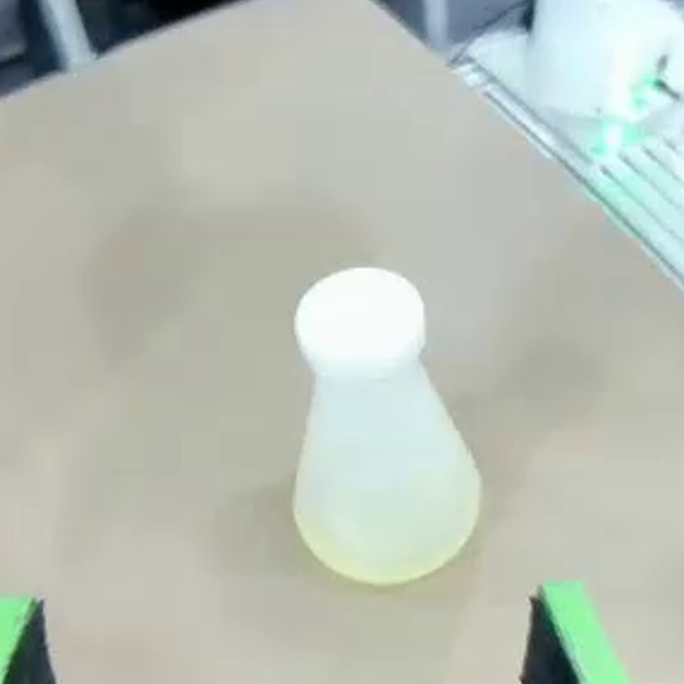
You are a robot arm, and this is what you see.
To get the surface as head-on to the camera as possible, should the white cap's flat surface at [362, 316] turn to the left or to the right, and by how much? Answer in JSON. {"turn": "right", "degrees": 8}
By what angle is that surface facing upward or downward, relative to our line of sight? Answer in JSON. {"direction": "up", "degrees": 40}
